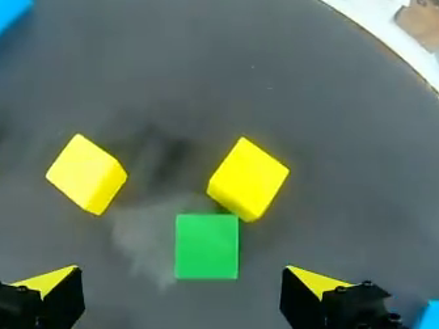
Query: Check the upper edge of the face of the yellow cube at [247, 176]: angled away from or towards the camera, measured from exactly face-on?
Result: Away.
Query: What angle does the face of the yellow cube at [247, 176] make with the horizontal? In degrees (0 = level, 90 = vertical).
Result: 7°.
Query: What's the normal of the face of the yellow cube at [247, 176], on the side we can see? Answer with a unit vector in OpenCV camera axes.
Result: (0.01, -0.21, -0.98)
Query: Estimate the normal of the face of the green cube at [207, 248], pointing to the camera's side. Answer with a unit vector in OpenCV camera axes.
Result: (0.09, -0.28, -0.96)
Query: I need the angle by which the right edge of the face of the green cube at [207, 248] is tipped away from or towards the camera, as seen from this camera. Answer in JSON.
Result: {"direction": "away", "degrees": 3}
